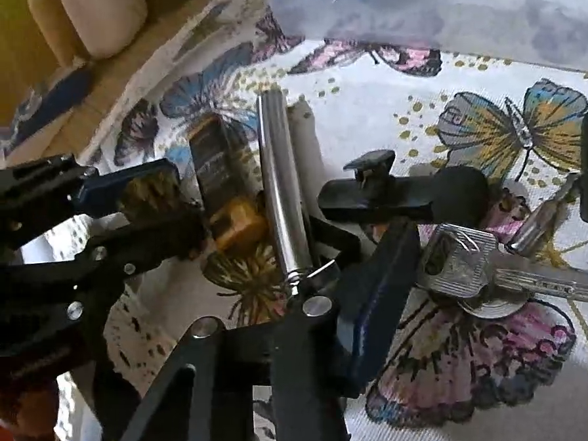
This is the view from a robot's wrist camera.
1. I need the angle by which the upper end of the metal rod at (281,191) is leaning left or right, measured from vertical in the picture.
10° left.
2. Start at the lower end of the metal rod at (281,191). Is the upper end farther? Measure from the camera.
Yes.
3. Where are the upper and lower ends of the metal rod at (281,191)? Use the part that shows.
(268,88) and (305,292)
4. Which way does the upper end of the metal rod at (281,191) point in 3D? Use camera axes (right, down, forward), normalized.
x=-0.16, y=-0.79, z=0.59
